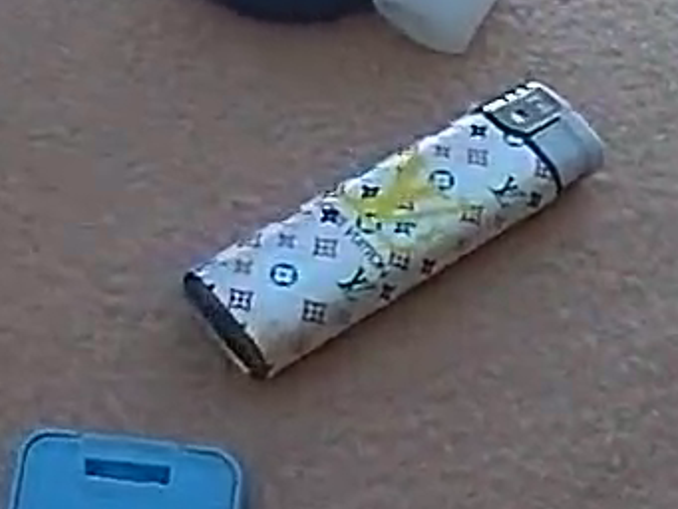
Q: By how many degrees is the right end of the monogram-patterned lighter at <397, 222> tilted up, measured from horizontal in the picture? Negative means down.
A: 31
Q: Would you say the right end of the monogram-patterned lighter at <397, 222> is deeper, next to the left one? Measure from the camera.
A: yes
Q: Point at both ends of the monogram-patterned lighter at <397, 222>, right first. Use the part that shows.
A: <584, 110> and <213, 337>
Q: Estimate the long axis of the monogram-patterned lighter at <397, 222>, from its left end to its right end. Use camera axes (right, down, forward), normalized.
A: (0.77, -0.47, 0.43)
